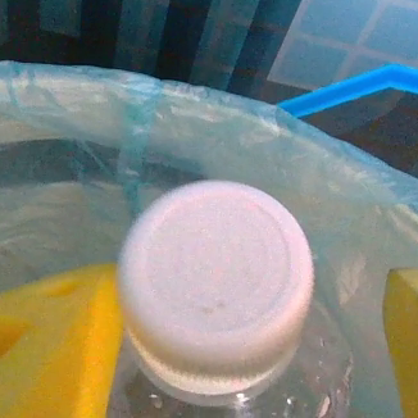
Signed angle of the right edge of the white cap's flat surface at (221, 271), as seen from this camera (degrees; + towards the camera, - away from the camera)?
-2
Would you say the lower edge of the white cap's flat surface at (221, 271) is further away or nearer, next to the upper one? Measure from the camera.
Nearer
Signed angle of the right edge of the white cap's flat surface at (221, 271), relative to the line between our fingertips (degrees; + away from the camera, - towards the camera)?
6
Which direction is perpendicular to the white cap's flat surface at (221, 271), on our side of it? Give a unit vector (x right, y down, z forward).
x=0.02, y=-0.45, z=-0.89
